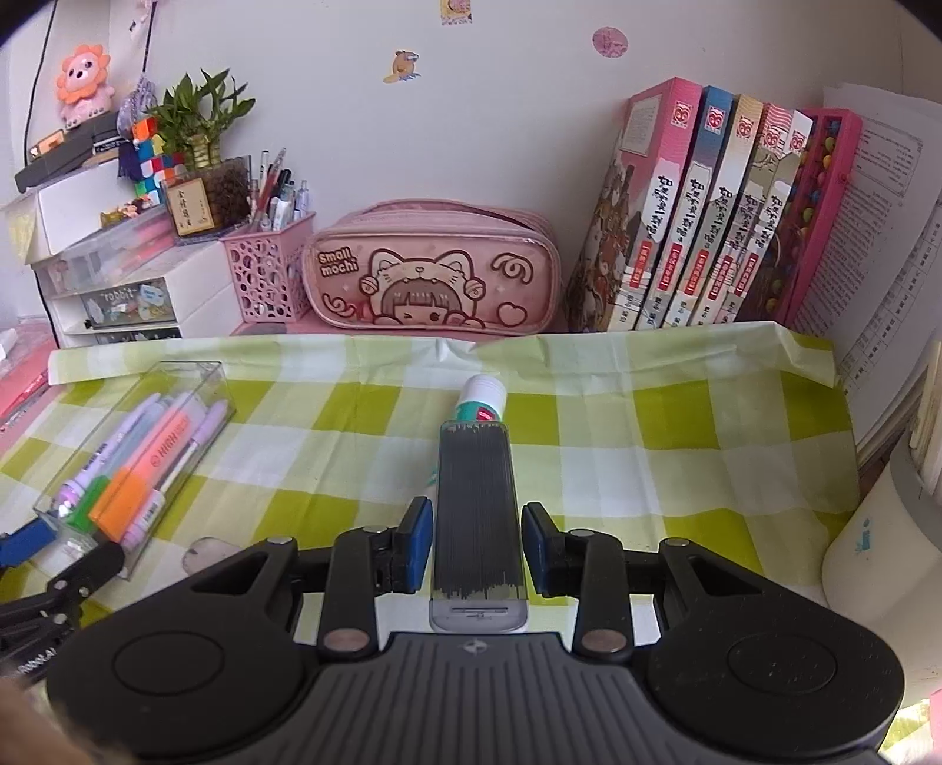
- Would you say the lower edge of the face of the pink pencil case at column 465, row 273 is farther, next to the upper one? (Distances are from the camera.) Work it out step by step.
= Normal (right, down, forward): [-0.03, 0.53, -0.85]
Result: Yes
